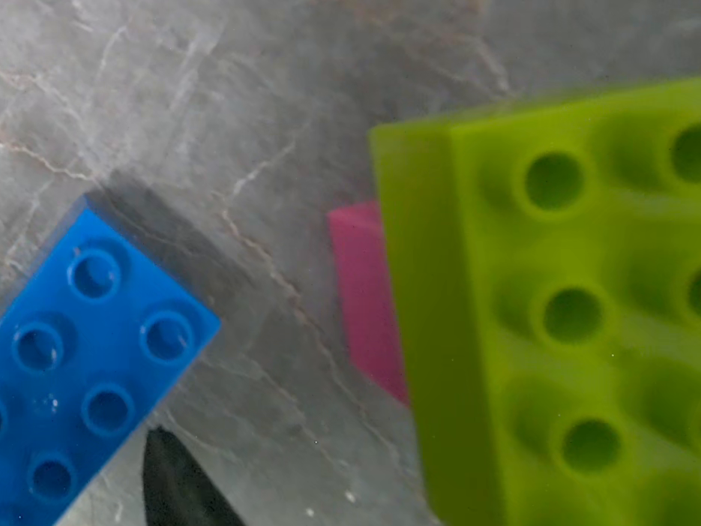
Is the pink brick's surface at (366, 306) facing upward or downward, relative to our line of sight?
downward
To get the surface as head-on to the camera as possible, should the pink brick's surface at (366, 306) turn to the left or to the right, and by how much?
turn it to the right by 64 degrees
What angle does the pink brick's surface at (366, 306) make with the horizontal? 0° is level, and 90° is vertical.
89 degrees
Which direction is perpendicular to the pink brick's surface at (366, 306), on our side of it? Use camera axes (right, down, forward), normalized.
(-0.88, 0.22, -0.43)
